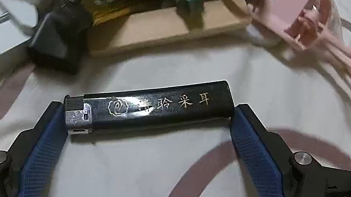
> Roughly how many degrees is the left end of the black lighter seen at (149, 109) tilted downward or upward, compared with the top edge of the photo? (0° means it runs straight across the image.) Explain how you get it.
Ends: left (64, 116); right (233, 96)
Result: 7° down
